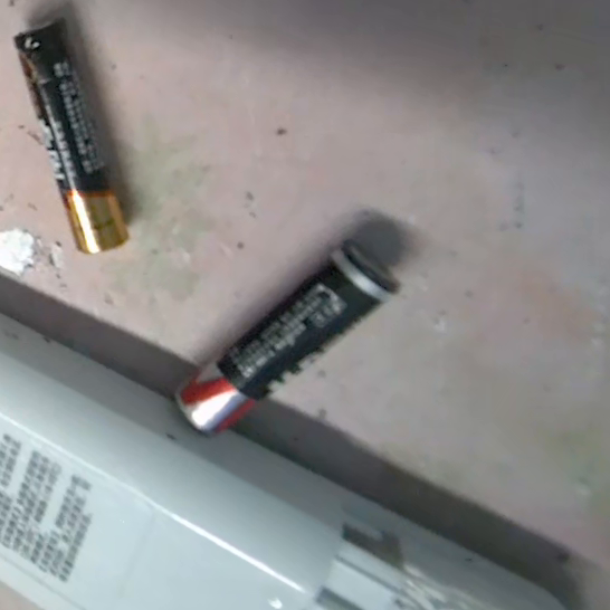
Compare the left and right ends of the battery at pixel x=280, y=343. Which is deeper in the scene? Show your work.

Ends: left x=188, y=419; right x=380, y=262
Axis, right to left (right, down, forward): [-0.70, 0.66, 0.27]
Result: Left

